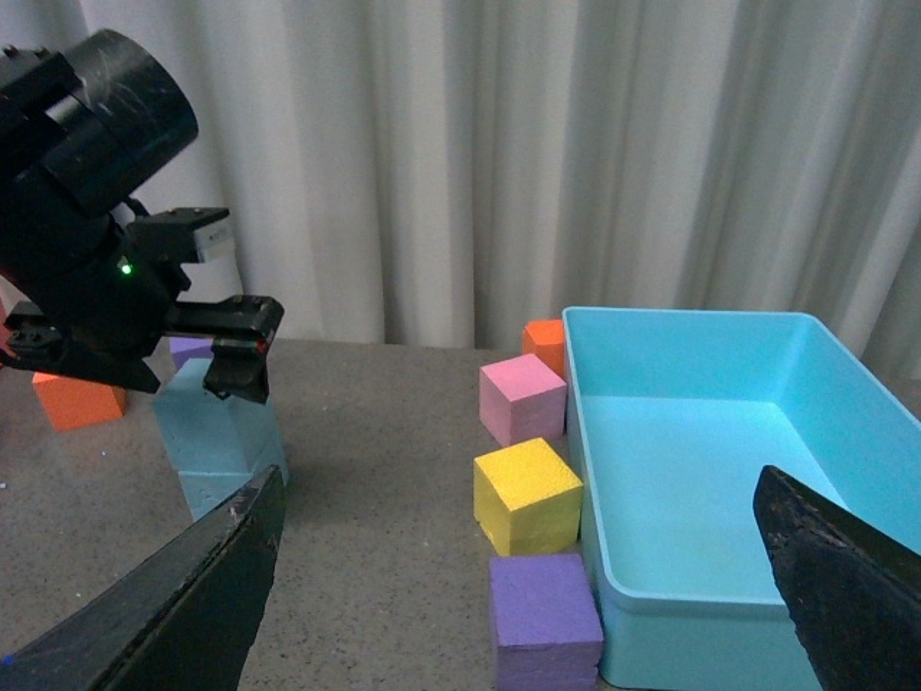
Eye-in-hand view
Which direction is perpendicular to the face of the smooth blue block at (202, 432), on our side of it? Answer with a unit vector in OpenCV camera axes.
[-0.02, 0.55, -0.84]
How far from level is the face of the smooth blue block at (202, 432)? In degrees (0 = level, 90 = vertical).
87°
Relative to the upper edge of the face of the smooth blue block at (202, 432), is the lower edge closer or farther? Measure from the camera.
Farther
